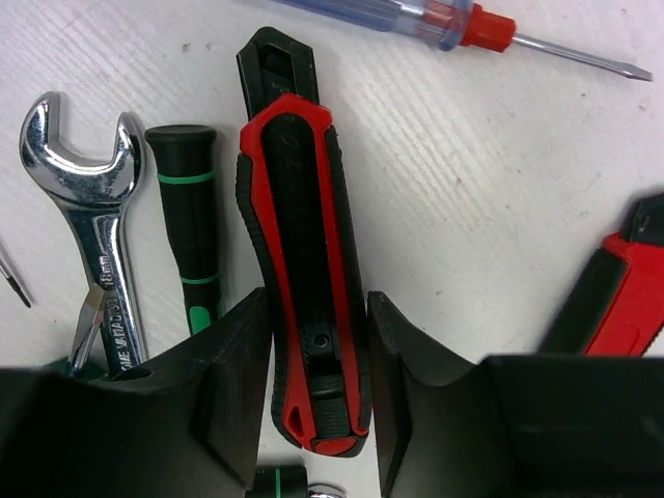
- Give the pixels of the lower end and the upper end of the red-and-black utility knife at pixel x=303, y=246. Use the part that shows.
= x=336, y=459 and x=270, y=27
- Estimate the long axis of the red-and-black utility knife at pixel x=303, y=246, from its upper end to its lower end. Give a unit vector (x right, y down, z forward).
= x=0.12, y=0.95, z=0.29
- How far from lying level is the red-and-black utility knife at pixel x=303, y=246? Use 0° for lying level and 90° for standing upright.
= 7°.
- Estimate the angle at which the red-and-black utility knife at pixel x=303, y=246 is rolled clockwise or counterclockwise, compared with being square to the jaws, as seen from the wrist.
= 8° counterclockwise.
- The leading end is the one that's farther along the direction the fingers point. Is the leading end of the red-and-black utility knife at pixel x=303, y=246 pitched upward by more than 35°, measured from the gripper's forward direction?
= Yes.
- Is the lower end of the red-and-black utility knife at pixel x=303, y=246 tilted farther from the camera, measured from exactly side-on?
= Yes.
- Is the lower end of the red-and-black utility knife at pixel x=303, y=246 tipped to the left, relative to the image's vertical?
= No.
